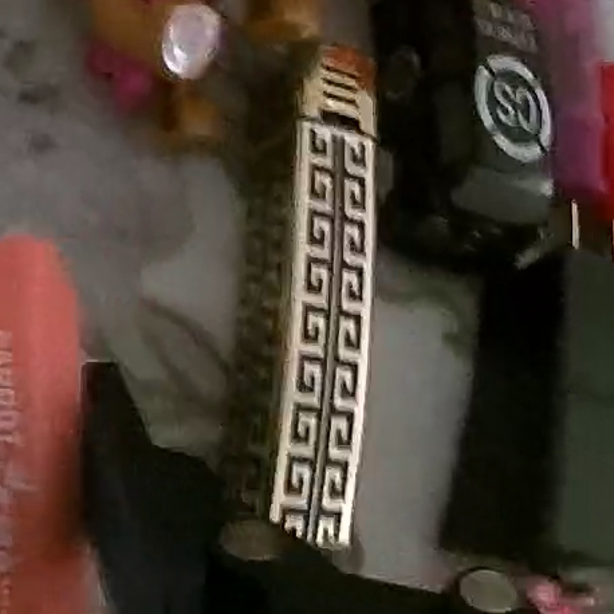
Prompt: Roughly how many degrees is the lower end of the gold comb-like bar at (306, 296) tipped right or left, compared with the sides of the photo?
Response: 3° left

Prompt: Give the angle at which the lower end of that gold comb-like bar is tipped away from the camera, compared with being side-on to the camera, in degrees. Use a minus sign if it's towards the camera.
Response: -16

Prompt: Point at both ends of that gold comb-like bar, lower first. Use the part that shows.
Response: (279, 545) and (309, 44)

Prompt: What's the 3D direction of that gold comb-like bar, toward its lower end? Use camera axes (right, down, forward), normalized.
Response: x=-0.05, y=0.97, z=-0.24

